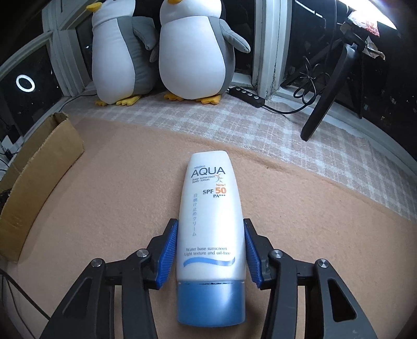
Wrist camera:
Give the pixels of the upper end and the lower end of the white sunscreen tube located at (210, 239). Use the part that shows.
(209, 150) and (211, 326)
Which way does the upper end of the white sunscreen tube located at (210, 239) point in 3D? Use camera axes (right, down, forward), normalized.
[-0.01, -0.76, 0.65]
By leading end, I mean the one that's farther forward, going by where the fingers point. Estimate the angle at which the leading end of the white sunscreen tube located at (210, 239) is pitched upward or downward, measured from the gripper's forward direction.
39° up.
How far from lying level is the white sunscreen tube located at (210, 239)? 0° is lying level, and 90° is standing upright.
1°.
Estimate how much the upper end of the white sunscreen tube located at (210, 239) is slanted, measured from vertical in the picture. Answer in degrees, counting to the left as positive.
1
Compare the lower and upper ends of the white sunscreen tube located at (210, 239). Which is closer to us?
Lower.
